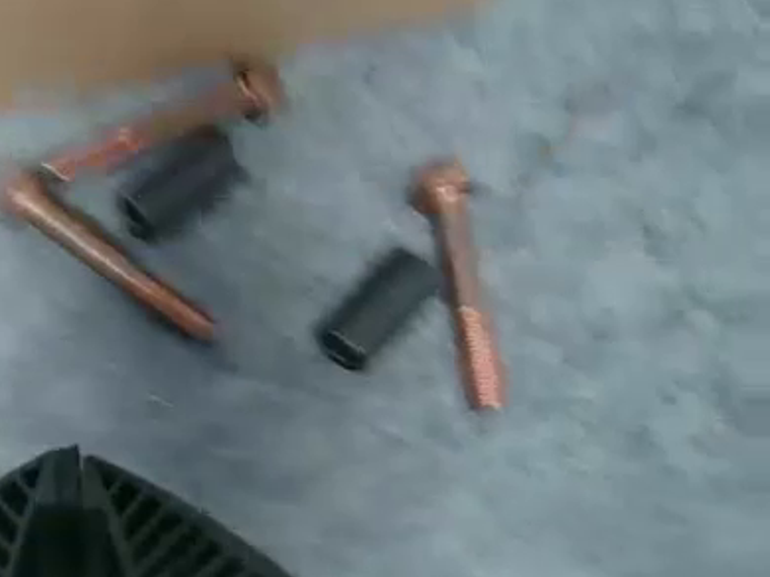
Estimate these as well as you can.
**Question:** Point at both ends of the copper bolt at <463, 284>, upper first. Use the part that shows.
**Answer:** <437, 160> and <490, 409>

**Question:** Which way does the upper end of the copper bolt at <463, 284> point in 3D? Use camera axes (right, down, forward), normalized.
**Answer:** [-0.19, -0.97, 0.17]

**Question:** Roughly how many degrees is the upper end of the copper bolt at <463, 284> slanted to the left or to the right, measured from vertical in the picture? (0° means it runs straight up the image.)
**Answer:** left by 12 deg

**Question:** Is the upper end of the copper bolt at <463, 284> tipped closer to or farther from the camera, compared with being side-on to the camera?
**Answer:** farther

